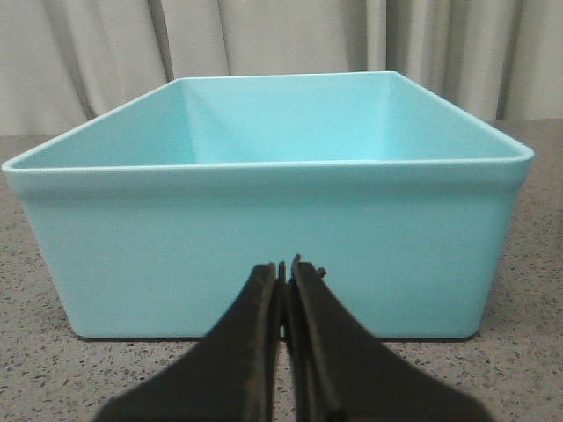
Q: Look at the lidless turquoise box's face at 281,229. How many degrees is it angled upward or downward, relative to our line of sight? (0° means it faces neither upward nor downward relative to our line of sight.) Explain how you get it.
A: Normal (right, down, forward): x=-0.04, y=0.50, z=-0.87
Result: 32 degrees down
